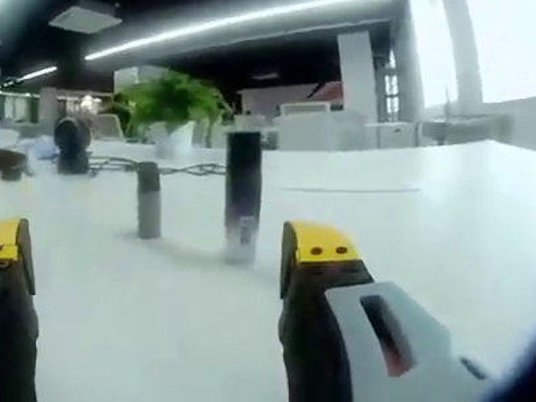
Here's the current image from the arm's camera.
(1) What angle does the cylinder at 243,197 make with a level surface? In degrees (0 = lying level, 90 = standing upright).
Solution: 87 deg
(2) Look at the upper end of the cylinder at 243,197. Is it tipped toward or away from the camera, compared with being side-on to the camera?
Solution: toward the camera
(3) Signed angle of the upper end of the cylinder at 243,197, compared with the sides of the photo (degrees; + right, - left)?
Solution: 0
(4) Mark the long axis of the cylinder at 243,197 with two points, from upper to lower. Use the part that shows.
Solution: 241,131 and 242,262
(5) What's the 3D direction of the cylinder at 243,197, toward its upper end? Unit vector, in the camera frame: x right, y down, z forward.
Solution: [-0.01, -0.96, -0.29]
